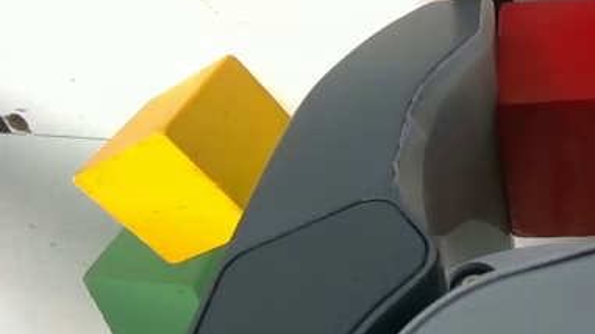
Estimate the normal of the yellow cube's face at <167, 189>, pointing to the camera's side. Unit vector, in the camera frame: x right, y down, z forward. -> (-0.36, 0.64, -0.68)
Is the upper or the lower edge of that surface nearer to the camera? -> upper
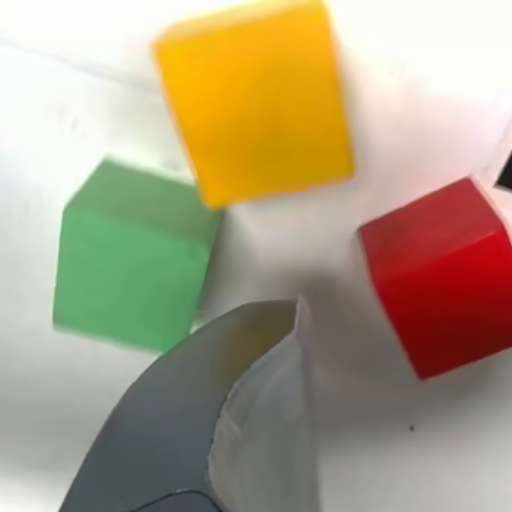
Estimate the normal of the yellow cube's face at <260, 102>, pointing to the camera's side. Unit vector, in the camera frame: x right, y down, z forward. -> (-0.06, 0.44, -0.90)
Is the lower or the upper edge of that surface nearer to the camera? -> upper
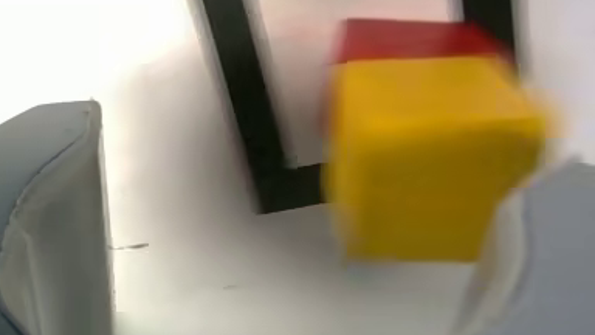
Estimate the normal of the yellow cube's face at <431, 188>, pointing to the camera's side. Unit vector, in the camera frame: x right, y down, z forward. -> (0.03, 0.48, -0.87)
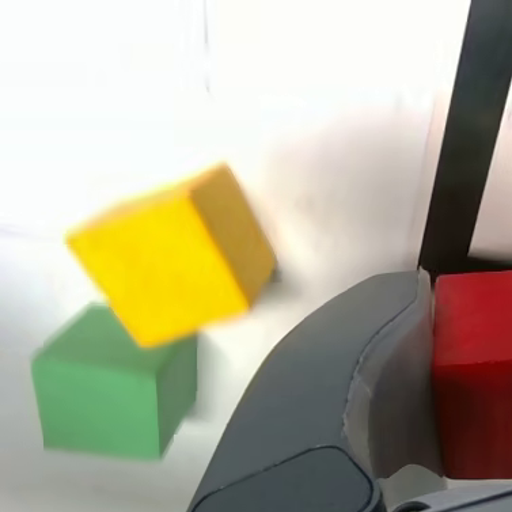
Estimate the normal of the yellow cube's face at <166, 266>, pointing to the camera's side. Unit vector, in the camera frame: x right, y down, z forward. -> (-0.24, 0.37, -0.90)
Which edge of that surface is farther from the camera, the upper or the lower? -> lower
